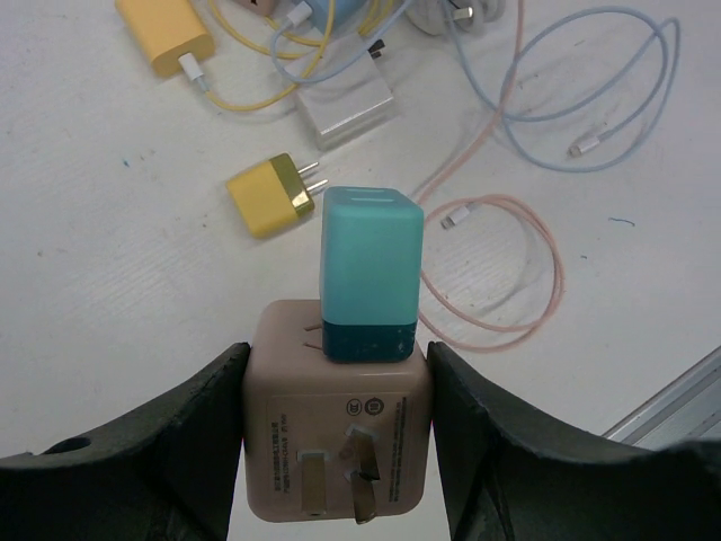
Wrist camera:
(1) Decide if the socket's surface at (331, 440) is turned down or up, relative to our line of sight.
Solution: down
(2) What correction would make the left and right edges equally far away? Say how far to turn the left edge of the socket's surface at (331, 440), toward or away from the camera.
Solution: turn it away from the camera by 3 degrees
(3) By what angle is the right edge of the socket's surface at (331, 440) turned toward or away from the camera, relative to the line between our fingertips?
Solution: away from the camera by 6 degrees
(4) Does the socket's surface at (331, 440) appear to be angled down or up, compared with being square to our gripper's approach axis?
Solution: up
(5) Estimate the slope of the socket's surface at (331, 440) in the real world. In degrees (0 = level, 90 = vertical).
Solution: 17 degrees
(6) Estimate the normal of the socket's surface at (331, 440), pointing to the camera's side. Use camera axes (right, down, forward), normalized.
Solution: (0.10, 0.26, -0.96)
